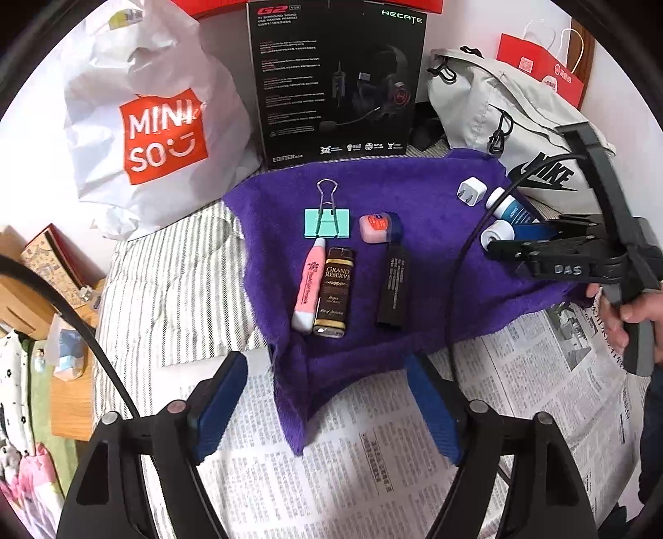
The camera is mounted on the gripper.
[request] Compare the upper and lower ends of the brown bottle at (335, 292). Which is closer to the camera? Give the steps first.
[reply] Ends: lower (327, 337); upper (343, 247)
Axis, upper to lower (right, down, forward): x=-0.15, y=0.80, z=-0.58
Result: lower
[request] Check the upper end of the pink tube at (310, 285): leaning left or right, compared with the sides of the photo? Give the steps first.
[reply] Ends: upper (320, 237); lower (300, 332)
Result: right
